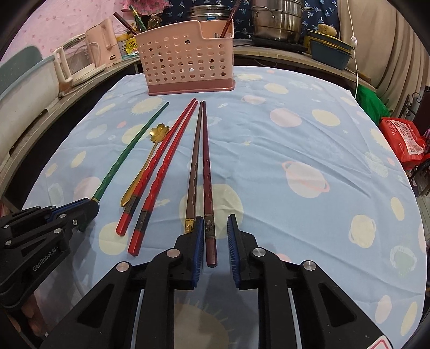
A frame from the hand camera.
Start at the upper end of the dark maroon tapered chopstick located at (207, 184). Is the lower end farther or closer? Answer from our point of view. Closer
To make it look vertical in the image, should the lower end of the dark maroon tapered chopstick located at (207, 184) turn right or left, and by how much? Turn it 3° left
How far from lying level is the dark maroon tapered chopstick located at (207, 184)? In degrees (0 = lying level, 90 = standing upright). 0°
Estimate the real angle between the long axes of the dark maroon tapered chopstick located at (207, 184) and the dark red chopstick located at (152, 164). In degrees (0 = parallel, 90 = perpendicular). 15°
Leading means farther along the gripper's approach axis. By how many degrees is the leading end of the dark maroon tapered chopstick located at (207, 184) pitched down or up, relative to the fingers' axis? 37° up
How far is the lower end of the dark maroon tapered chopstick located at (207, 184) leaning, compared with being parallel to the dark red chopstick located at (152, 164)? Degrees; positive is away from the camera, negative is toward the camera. -3
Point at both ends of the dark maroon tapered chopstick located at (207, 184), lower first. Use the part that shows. (212, 267) and (204, 101)
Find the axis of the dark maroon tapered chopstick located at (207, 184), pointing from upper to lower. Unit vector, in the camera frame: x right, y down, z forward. x=0.06, y=0.76, z=-0.64
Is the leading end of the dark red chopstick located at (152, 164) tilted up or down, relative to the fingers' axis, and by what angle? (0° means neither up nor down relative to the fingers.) 38° up
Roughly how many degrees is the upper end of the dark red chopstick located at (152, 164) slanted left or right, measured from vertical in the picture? 29° right
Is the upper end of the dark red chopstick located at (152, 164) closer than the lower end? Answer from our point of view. No
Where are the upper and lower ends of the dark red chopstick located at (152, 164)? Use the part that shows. (195, 98) and (119, 235)
